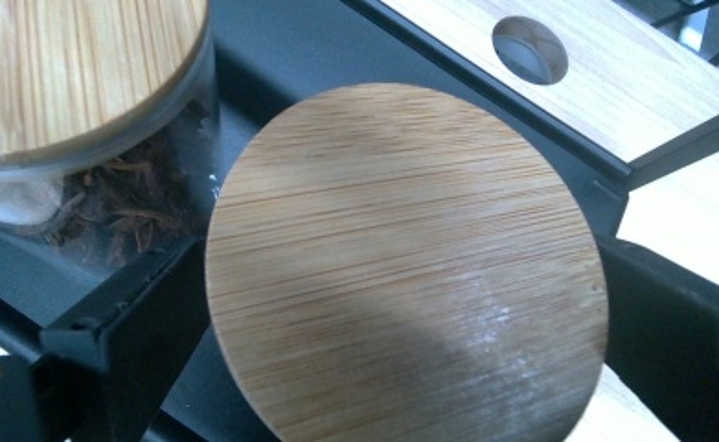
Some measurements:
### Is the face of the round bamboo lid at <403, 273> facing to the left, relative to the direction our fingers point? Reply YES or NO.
NO

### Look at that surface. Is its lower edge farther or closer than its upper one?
Closer

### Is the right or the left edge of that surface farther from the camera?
Right

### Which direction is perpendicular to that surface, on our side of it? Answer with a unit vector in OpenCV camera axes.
x=0.25, y=-0.35, z=-0.91

